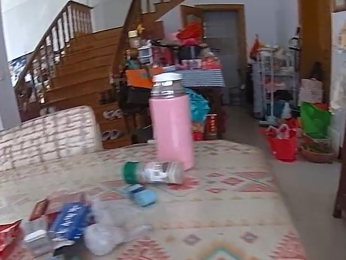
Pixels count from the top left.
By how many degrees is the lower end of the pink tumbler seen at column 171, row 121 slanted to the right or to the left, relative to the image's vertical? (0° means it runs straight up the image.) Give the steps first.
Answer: Ends: lower column 178, row 171; upper column 165, row 72
Result: right by 8°
